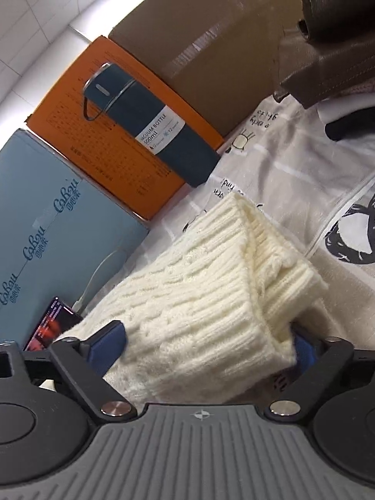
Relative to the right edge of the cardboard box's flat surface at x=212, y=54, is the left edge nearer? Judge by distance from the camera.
yes

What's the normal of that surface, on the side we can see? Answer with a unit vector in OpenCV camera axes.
[0.12, 0.49, -0.87]

